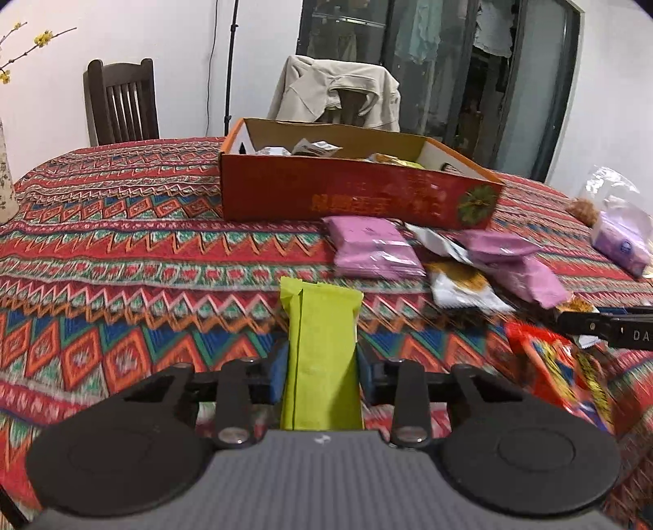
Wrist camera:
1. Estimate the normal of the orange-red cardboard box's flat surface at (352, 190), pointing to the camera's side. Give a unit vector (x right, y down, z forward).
(0.17, 0.62, -0.77)
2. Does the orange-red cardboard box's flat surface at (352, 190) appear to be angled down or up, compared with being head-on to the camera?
down
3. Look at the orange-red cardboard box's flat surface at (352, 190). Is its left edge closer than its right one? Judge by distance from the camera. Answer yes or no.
yes
